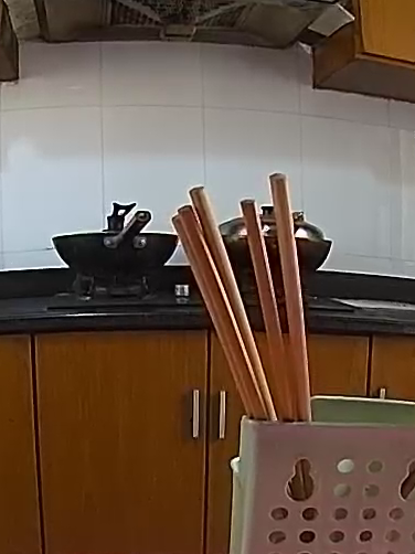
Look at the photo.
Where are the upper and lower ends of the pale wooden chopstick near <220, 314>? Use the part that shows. <179, 209> and <259, 422>
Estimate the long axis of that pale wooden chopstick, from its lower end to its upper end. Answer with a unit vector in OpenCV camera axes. (-0.33, -0.89, -0.33)
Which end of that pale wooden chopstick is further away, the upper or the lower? Lower
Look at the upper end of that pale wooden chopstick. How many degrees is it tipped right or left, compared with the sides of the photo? Left by 21 deg
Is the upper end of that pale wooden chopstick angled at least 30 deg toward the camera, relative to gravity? No
